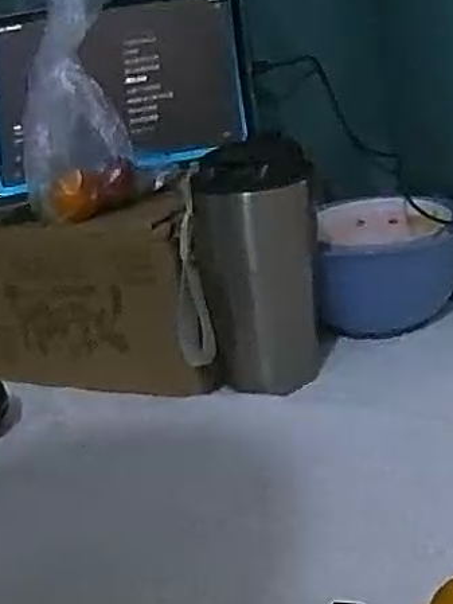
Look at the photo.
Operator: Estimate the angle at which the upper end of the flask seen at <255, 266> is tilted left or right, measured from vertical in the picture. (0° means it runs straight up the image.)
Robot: 6 degrees left.
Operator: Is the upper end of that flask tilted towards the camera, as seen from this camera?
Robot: Yes.
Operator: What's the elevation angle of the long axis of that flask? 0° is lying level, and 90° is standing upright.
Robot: 84 degrees.
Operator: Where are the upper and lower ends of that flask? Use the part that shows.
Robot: <245, 134> and <273, 397>
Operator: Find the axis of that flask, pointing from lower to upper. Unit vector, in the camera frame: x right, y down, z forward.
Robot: x=-0.14, y=-0.92, z=-0.37
